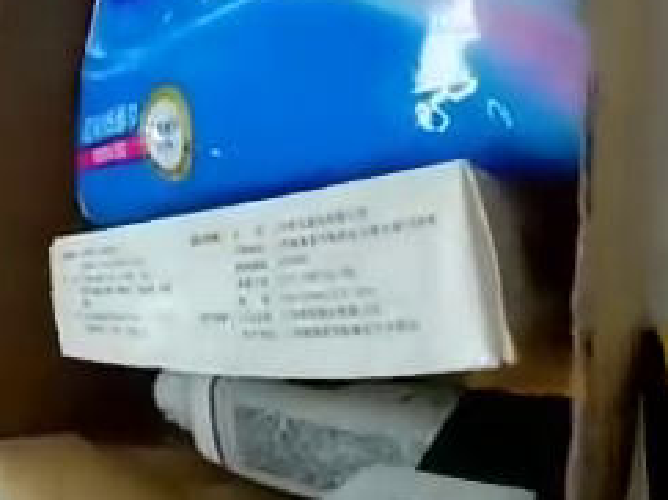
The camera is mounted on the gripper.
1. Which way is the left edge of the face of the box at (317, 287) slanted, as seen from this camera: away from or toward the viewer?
away
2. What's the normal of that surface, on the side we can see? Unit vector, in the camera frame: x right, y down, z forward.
[-0.58, -0.01, -0.81]
